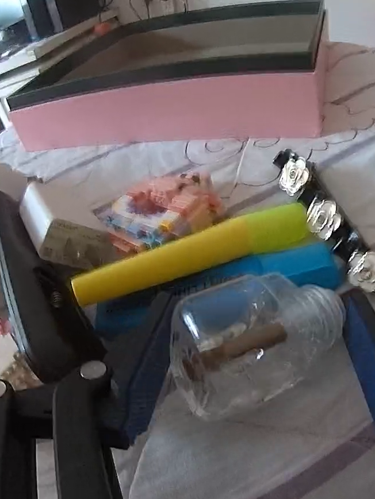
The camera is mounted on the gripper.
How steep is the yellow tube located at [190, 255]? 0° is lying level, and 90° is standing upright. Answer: 7°.
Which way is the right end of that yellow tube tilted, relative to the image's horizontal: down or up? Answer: Up.
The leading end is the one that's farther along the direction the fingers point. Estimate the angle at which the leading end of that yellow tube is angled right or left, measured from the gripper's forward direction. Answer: 66° right.
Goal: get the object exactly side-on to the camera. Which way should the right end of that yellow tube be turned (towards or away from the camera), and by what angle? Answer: Turn it 8° towards the camera.
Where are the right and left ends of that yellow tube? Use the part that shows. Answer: [306, 214] and [74, 294]
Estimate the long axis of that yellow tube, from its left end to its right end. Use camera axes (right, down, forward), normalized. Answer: x=0.94, y=-0.32, z=0.12
